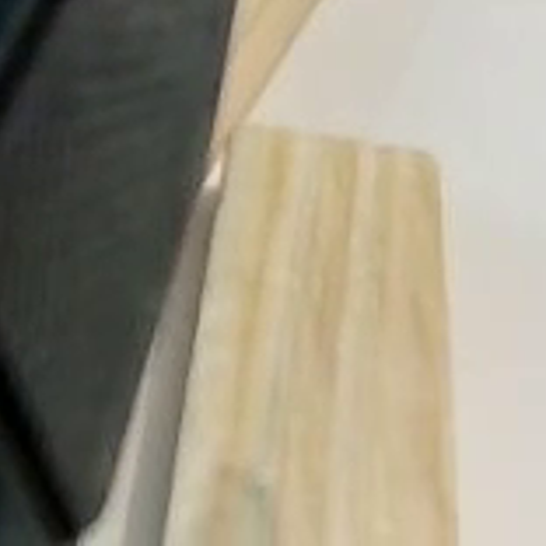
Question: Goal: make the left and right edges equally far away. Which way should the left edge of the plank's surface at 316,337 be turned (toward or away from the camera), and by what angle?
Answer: turn it away from the camera by 4°

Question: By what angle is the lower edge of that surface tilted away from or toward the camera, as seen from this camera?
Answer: toward by 33°

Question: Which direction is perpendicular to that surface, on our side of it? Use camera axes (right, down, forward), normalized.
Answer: x=0.03, y=-0.58, z=-0.82

